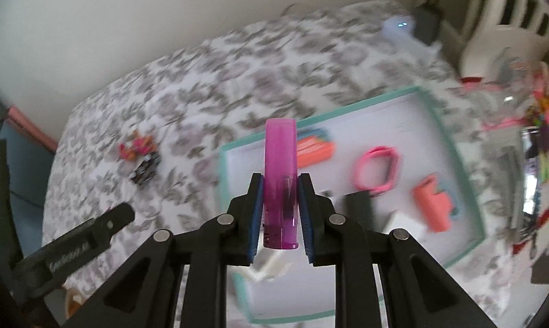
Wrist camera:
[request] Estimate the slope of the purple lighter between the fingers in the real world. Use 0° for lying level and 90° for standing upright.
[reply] 12 degrees
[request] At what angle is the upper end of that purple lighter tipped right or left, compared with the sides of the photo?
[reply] left by 1 degree
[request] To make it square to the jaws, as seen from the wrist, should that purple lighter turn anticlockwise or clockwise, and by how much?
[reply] turn it clockwise by 1 degree
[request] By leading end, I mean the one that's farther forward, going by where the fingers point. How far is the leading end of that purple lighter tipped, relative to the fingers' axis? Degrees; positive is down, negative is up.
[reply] -57
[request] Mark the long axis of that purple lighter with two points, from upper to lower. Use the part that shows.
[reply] <279, 118> and <282, 249>
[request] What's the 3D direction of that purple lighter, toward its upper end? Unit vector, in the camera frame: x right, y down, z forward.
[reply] x=-0.01, y=-0.99, z=0.13
